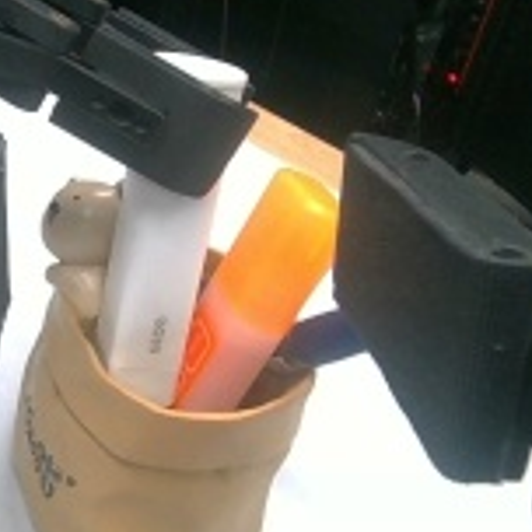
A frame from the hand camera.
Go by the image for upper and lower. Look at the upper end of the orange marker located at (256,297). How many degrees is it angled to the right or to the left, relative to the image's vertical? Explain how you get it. Ends: upper (319,181); lower (191,416)
Result: 29° right
